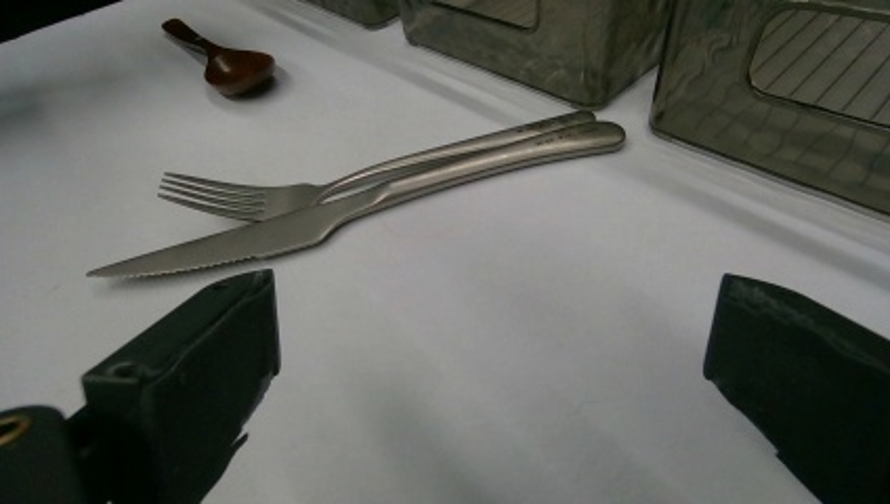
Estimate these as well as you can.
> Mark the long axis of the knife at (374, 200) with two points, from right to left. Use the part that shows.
(622, 122) and (95, 289)
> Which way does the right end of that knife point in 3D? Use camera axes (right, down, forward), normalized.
x=0.95, y=-0.31, z=0.09
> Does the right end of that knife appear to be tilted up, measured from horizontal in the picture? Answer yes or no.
yes
